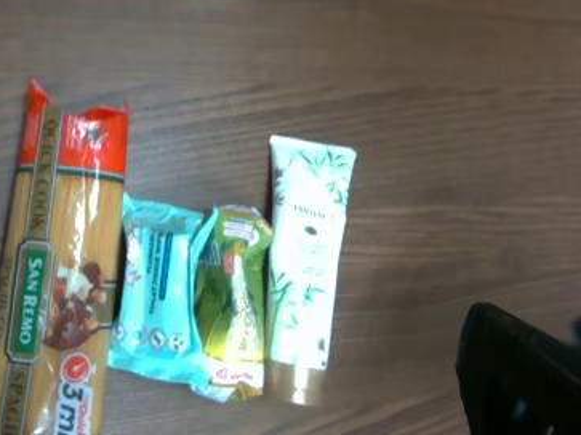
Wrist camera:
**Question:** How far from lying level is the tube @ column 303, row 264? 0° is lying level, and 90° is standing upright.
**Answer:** 8 degrees.

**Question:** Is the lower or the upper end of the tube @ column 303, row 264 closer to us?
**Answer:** The lower end.

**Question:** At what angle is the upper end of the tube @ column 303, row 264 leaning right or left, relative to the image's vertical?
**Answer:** 4 degrees right.

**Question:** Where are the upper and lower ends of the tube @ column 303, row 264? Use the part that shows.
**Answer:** column 313, row 138 and column 293, row 402

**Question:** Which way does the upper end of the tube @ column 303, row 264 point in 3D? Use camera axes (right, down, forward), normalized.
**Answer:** [0.09, -0.94, 0.32]

